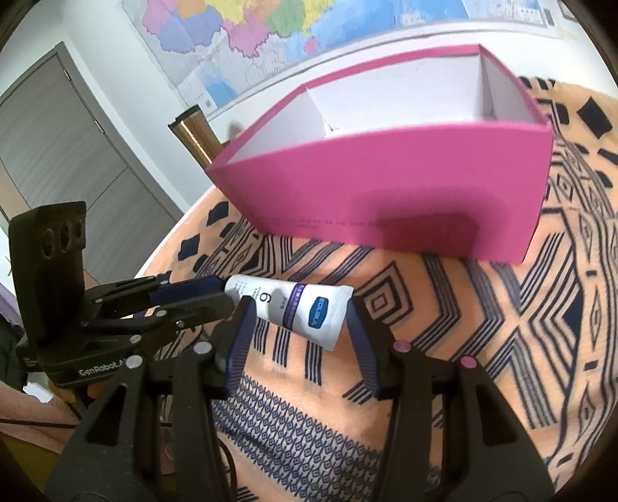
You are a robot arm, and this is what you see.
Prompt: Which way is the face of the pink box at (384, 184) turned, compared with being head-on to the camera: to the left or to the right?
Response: Left.

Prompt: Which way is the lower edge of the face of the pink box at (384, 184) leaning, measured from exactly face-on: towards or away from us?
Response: Away.

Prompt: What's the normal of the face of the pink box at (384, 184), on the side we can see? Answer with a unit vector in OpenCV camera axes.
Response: x=-0.45, y=0.80, z=-0.39

